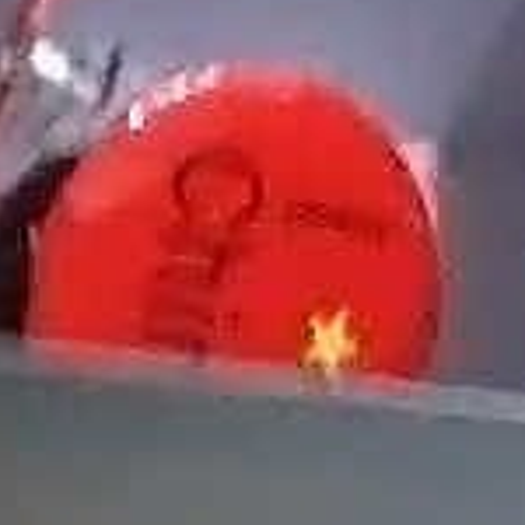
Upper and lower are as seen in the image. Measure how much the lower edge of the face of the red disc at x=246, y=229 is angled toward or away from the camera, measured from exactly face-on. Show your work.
Normal (right, down, forward): x=0.48, y=0.07, z=-0.88
Result: 3° away
